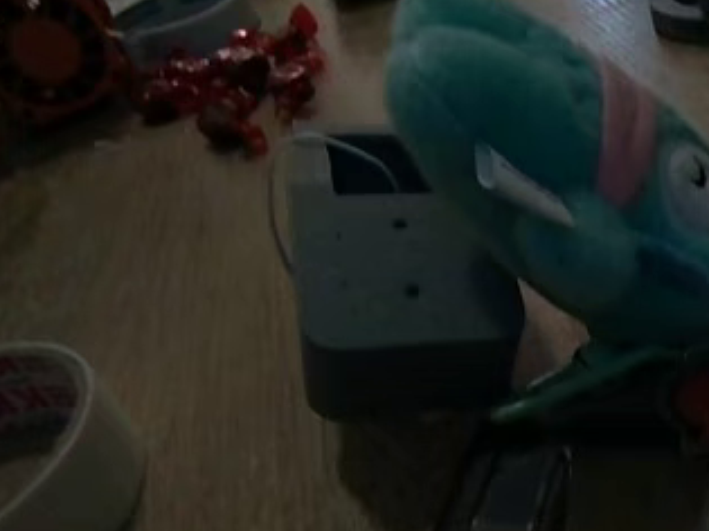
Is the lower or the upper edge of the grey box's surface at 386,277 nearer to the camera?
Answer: lower
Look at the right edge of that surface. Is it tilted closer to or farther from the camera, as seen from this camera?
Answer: closer
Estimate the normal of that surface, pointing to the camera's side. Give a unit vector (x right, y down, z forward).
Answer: (-0.13, -0.69, -0.72)
